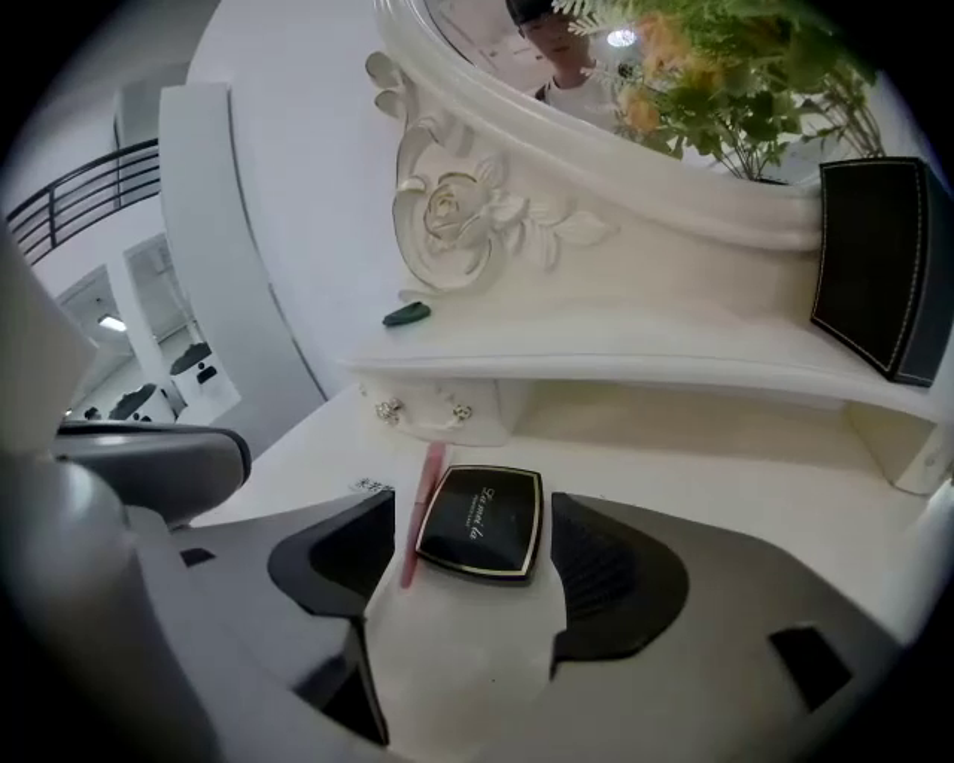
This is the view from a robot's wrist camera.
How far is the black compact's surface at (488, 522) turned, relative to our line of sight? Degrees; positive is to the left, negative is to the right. 11
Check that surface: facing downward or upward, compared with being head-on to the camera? up
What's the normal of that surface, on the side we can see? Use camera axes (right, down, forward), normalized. [-0.21, -0.81, -0.55]
